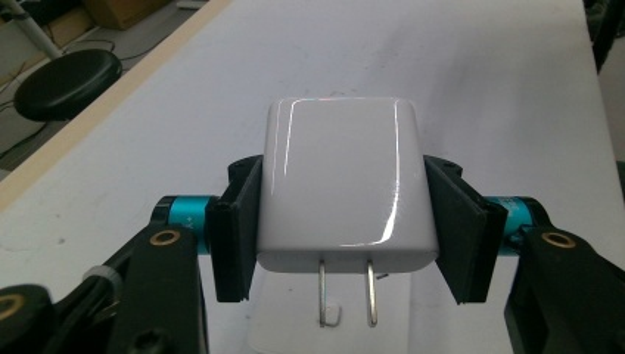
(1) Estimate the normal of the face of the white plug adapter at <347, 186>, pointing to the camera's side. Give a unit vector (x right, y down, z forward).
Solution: x=-0.03, y=-0.48, z=-0.88
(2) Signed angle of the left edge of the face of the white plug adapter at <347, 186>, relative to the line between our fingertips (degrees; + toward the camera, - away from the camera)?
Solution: -2
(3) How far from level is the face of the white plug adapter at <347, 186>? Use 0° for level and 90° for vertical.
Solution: 12 degrees.
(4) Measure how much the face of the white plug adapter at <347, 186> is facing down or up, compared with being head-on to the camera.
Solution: Up by 27 degrees.
